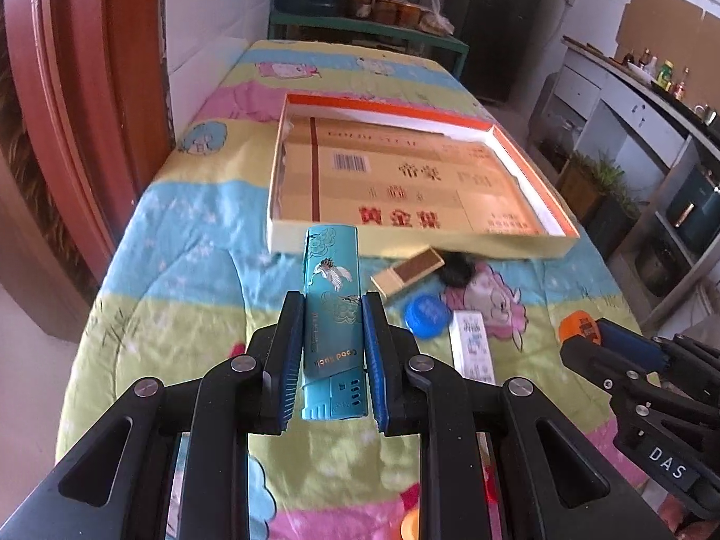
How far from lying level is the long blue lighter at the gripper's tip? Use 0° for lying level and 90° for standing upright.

12°

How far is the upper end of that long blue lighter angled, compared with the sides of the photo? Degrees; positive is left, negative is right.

2

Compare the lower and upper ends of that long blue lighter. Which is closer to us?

the lower end

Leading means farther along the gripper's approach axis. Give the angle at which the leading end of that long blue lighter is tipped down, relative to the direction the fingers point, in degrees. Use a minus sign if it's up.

-41

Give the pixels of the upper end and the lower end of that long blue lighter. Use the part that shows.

[327, 224] and [335, 419]

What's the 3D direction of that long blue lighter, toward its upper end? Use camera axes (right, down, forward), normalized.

x=-0.08, y=-0.91, z=0.42

